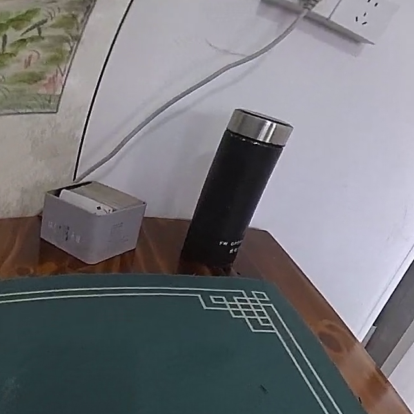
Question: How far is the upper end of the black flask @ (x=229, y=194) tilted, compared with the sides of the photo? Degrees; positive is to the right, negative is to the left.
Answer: 21

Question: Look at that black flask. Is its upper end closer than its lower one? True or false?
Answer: true

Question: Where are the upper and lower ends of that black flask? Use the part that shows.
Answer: (x=263, y=114) and (x=200, y=278)

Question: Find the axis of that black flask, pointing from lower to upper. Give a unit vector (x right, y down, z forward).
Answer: (0.27, -0.92, -0.29)

